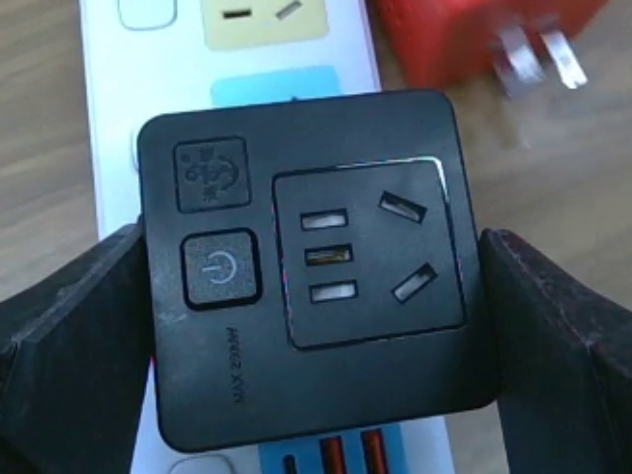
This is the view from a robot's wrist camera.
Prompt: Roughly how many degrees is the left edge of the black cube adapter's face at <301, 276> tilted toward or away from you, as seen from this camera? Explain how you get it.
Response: Normal (right, down, forward): (0.05, -0.19, -0.98)
Result: Toward by 2 degrees.

